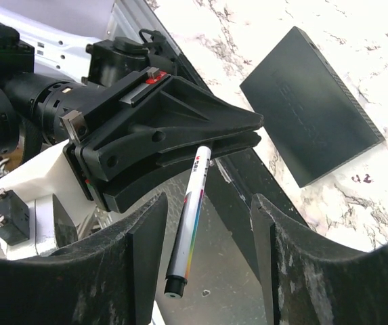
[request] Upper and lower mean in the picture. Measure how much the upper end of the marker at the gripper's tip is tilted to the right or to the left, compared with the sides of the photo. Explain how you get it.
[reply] Ends: upper 204,145; lower 173,298
Result: right by 11°
